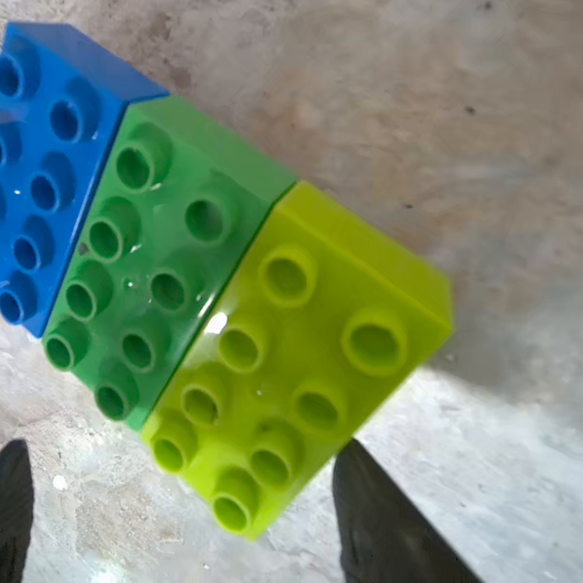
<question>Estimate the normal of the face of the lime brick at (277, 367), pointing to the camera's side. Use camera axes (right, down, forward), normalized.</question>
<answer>x=-0.29, y=0.39, z=-0.87</answer>
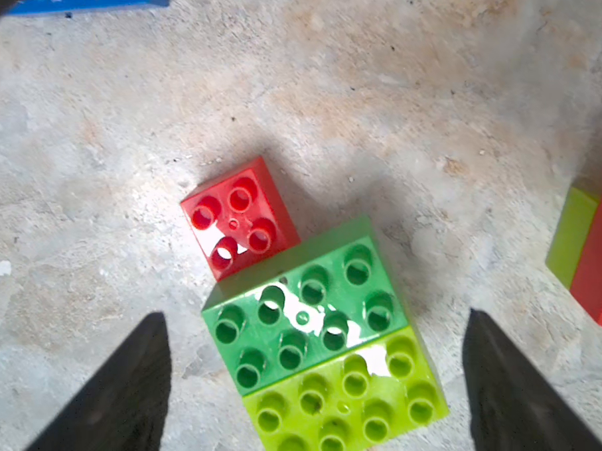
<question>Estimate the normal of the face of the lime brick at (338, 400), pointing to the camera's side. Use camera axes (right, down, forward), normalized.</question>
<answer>x=-0.06, y=0.42, z=-0.90</answer>
